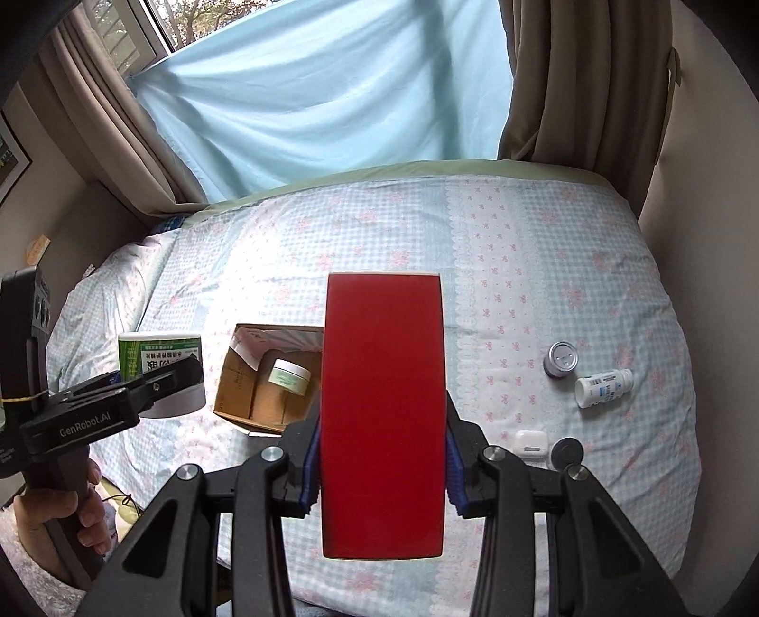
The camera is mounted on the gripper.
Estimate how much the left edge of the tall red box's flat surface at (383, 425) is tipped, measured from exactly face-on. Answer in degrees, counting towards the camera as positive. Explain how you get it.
Normal (right, down, forward): [0.00, -0.31, -0.95]
Result: 1
